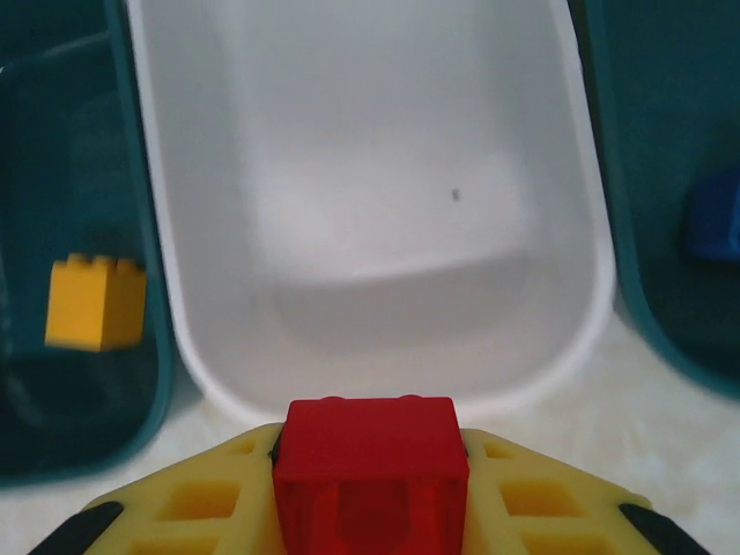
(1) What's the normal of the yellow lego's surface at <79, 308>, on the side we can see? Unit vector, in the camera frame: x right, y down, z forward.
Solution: x=-0.16, y=-0.04, z=-0.99
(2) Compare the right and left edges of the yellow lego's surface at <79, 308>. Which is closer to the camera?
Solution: the right edge
